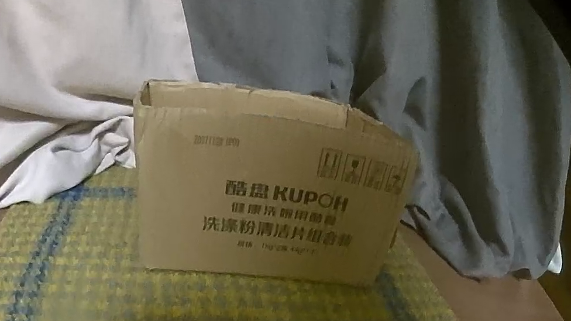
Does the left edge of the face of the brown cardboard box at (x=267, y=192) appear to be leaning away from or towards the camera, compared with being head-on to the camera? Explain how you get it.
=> Normal (right, down, forward): [0.23, 0.36, -0.90]
Result: towards
